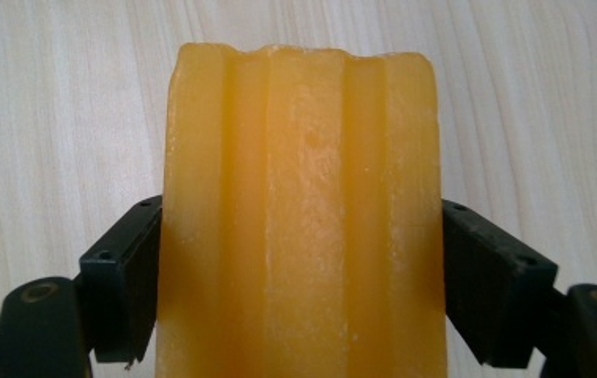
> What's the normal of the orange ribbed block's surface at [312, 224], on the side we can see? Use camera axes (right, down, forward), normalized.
x=0.08, y=-0.10, z=-0.99
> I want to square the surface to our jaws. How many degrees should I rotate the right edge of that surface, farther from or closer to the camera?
turn it 2 degrees farther from the camera
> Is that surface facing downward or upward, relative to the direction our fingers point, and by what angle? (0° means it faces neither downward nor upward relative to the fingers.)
24 degrees upward
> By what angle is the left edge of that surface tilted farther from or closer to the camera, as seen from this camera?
7 degrees closer to the camera
